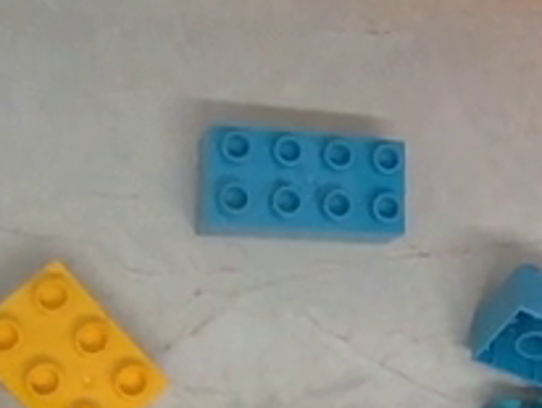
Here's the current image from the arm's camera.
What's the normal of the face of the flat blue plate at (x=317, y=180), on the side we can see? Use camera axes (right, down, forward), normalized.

x=0.22, y=-0.19, z=-0.96

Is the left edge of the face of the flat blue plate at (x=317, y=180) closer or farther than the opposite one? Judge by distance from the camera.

Closer

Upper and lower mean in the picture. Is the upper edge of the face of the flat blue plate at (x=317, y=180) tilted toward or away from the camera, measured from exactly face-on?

Away

